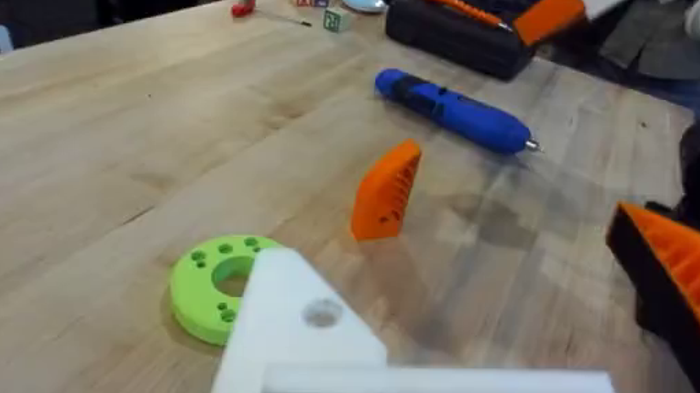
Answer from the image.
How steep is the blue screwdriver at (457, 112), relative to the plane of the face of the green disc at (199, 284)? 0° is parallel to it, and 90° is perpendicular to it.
0 degrees.

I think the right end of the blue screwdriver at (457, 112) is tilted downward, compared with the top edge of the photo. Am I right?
Yep.

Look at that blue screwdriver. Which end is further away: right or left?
The left end.

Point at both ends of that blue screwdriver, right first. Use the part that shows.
(540, 150) and (377, 75)

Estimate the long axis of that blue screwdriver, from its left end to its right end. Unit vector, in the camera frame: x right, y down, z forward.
(0.78, 0.46, -0.43)

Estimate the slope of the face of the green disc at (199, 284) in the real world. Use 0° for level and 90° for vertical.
2 degrees.

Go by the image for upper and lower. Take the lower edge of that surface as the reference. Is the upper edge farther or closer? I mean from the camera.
Farther.

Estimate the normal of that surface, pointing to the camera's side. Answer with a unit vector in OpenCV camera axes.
(0.12, -0.79, -0.60)

